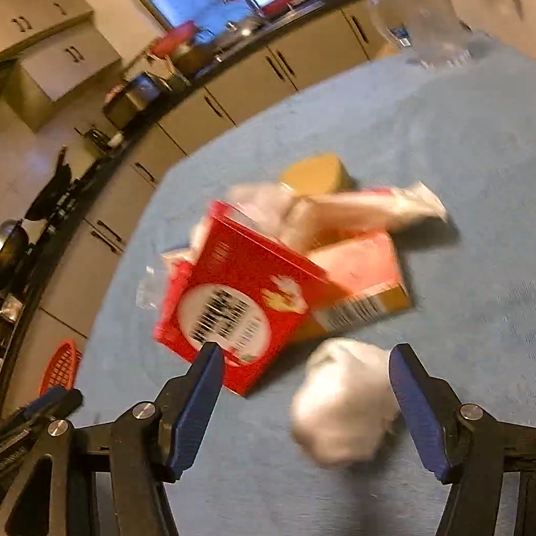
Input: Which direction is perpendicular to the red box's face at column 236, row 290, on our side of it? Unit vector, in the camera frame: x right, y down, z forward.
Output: x=-0.16, y=0.39, z=-0.91
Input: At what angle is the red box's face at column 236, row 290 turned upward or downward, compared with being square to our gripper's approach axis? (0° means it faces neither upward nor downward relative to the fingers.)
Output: 8° down
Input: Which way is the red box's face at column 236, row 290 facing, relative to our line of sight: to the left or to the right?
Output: left
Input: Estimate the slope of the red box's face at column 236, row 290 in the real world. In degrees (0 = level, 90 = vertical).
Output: 65°
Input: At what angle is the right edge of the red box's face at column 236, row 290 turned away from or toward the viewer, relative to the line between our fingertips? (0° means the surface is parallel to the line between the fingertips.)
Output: 3° toward
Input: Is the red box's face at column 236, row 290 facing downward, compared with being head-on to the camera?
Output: yes
